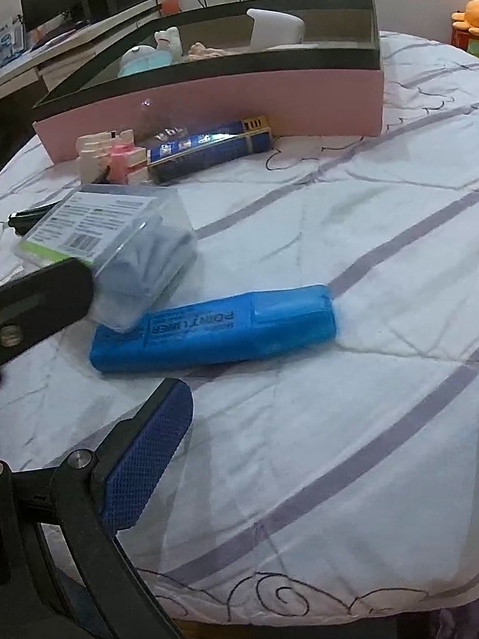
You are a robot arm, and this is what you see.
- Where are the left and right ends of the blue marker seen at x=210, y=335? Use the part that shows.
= x=89, y=357 and x=333, y=311
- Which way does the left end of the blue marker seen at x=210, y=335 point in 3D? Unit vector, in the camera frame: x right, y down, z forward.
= x=-0.96, y=0.19, z=0.23
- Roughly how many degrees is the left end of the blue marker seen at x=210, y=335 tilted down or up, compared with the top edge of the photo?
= Down by 11°.
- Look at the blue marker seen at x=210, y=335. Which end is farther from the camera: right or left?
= Left.
